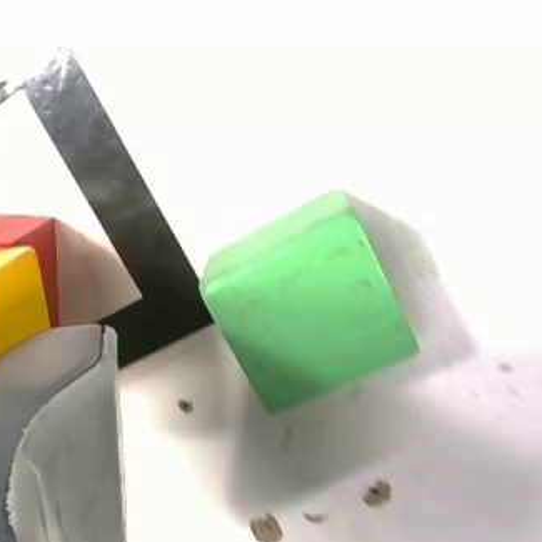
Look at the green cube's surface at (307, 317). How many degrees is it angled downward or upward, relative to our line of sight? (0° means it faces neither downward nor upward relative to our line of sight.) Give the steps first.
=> Normal (right, down, forward): [0.00, 0.26, -0.97]
Result: down by 19 degrees
